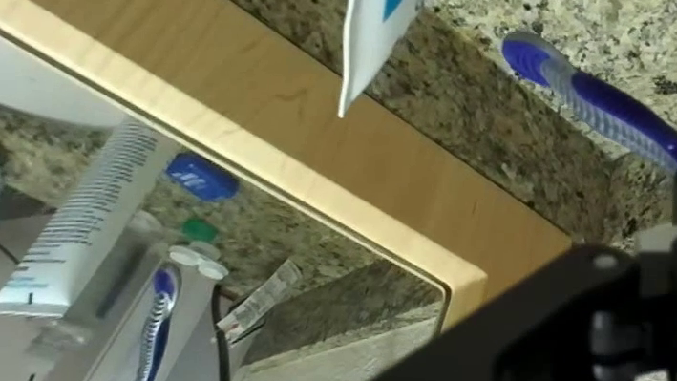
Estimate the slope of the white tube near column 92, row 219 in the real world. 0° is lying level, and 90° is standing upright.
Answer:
85°
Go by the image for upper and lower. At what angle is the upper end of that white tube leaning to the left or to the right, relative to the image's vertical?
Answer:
33° to the right
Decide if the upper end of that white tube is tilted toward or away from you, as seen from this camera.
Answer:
away from me
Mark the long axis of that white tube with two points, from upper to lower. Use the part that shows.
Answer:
column 152, row 129 and column 25, row 320
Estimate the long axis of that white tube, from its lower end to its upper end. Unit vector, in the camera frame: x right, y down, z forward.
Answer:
x=0.33, y=-0.83, z=0.44
